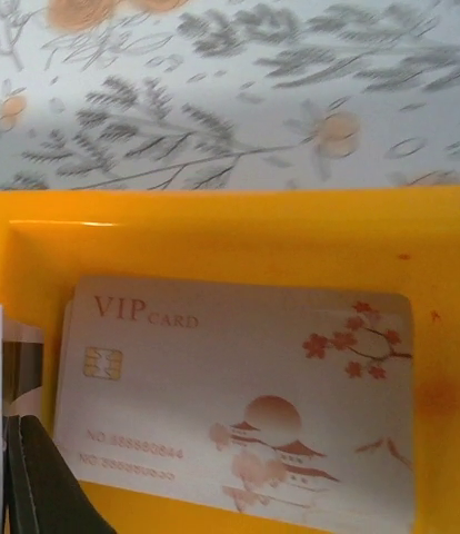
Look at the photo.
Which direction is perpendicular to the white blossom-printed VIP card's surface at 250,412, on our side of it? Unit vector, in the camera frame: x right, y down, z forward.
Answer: (0.03, -0.09, -1.00)
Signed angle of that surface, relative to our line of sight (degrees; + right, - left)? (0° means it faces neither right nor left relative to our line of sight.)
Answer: 3
